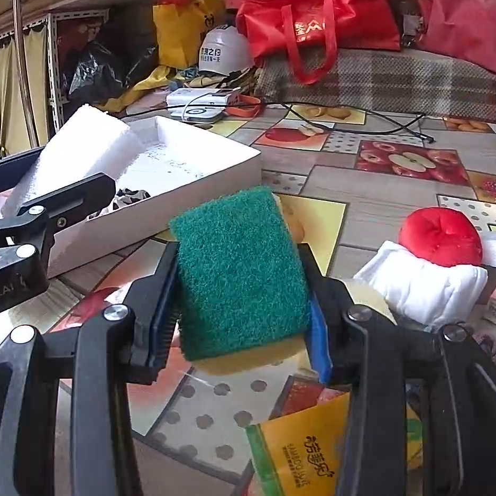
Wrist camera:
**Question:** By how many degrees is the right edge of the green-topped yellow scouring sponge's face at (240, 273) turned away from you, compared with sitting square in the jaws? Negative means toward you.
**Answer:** -11

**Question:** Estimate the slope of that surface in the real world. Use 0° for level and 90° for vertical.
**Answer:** 28°

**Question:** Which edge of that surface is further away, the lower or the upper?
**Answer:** the upper edge

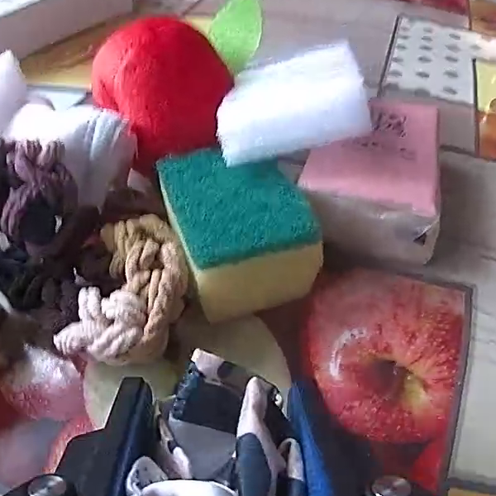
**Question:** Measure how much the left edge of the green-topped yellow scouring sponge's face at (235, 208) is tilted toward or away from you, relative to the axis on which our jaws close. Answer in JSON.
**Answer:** {"direction": "away", "degrees": 6}

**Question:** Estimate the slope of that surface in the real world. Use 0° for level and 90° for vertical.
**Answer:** 1°

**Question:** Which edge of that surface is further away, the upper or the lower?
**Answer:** the upper edge

